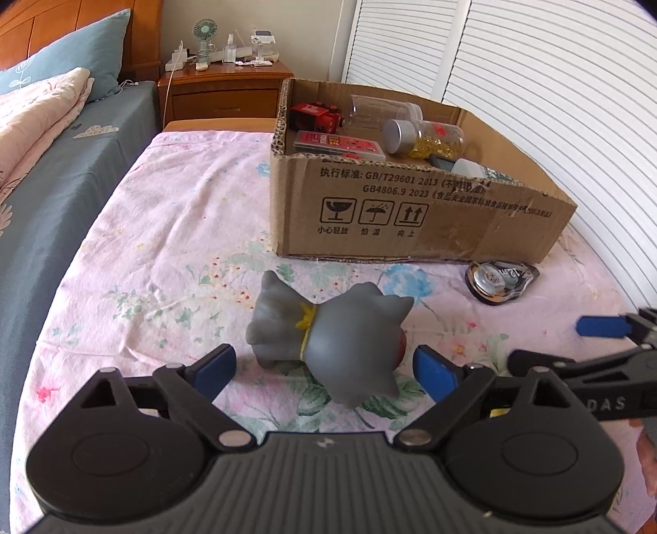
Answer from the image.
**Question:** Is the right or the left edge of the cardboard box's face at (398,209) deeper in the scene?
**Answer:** right

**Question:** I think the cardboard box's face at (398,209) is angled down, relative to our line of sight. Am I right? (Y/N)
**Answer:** Y

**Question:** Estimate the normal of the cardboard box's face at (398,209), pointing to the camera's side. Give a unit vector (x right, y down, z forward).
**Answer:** x=0.11, y=0.72, z=-0.68

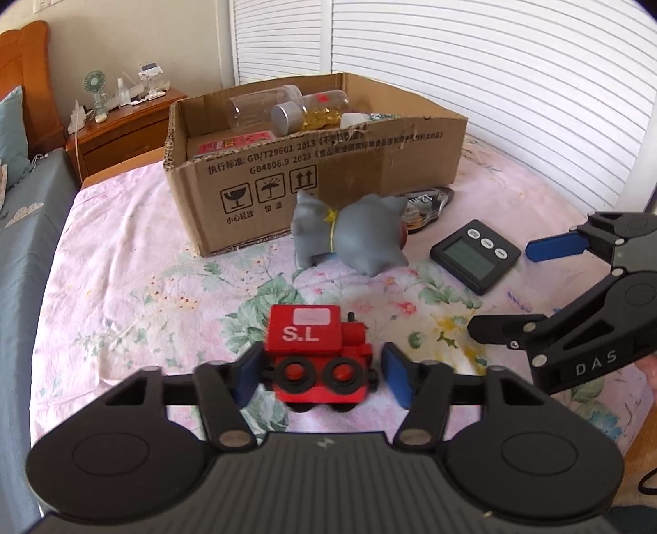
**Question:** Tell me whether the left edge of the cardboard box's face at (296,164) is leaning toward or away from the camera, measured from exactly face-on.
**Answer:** toward

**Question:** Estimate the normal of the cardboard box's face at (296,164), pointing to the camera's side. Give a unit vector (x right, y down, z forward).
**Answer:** x=0.44, y=0.65, z=-0.62

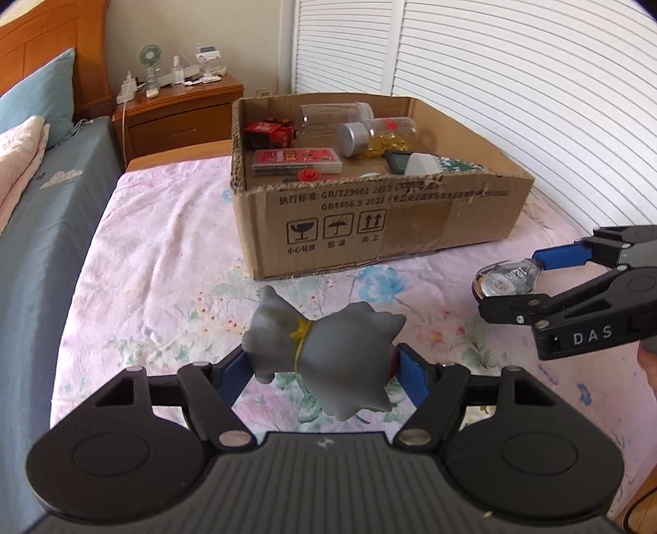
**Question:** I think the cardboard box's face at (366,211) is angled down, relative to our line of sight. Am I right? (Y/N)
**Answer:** Y

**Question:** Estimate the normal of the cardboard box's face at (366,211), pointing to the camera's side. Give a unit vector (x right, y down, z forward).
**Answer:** x=0.28, y=0.70, z=-0.66

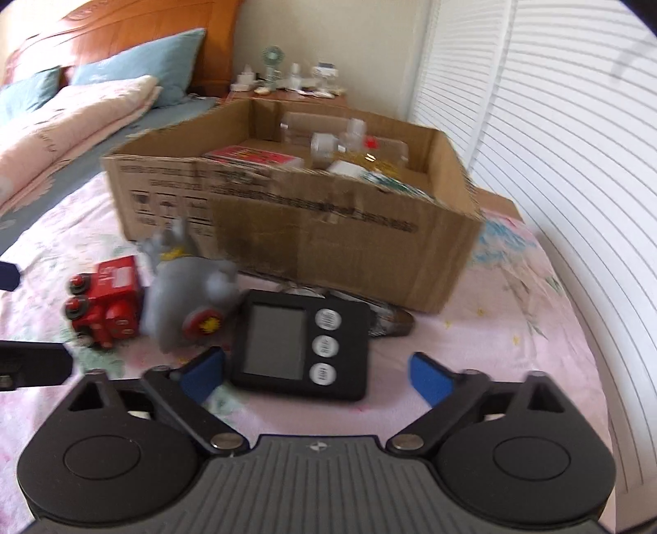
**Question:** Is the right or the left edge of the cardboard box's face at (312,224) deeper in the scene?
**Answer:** left

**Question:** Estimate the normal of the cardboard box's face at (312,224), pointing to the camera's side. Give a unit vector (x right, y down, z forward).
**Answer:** x=-0.21, y=0.59, z=-0.78

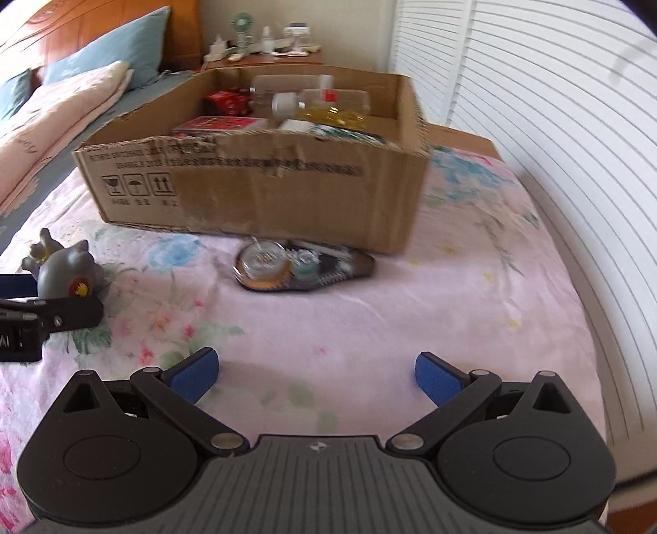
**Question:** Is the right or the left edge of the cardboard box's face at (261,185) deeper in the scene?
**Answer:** left

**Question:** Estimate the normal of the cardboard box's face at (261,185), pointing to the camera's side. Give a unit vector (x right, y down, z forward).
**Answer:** x=-0.15, y=0.72, z=-0.68

